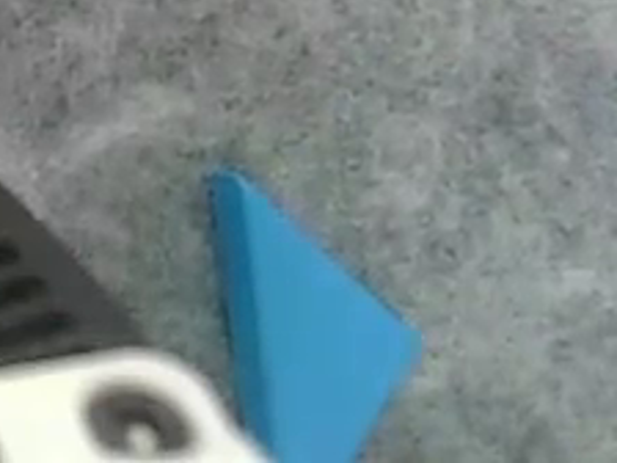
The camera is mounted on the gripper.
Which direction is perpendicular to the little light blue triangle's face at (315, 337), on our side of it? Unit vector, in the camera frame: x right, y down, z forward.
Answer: x=0.55, y=0.12, z=-0.83
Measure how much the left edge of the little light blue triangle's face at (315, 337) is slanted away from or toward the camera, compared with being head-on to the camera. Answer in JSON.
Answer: {"direction": "toward", "degrees": 34}
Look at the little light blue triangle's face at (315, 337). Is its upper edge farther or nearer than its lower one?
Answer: Nearer.
